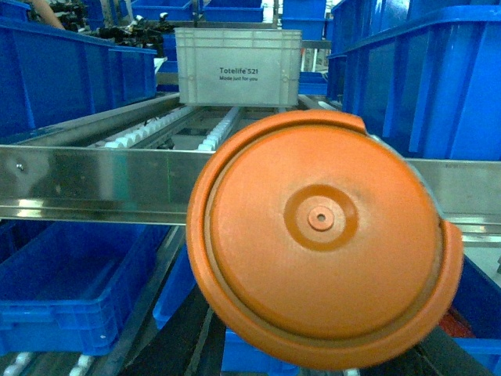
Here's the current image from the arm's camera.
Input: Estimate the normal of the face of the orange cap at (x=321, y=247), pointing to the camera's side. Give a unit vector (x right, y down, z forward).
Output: x=0.00, y=-0.06, z=-1.00
